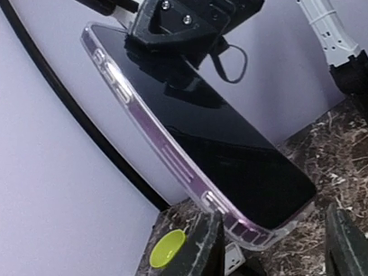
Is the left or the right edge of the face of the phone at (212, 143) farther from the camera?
right

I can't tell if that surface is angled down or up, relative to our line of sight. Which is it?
up

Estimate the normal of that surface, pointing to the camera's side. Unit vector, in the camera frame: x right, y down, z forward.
[0.49, -0.74, -0.46]

